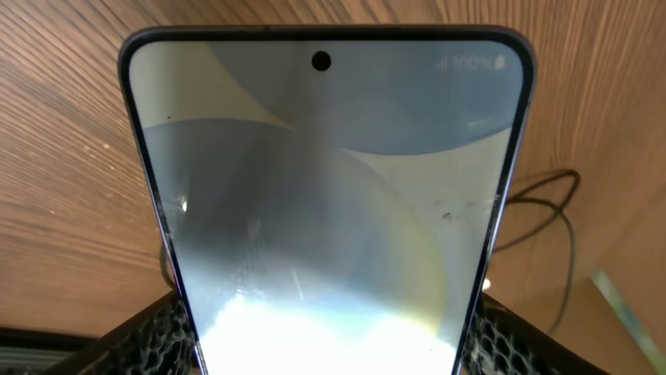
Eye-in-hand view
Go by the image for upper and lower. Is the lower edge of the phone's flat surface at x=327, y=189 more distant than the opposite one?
yes
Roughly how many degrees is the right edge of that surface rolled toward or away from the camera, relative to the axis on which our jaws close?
4° toward
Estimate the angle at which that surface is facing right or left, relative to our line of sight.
5° left
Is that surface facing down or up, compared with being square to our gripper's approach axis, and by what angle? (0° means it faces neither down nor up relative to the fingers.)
0°
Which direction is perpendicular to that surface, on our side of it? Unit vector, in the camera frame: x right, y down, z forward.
[-0.07, 0.43, -0.90]
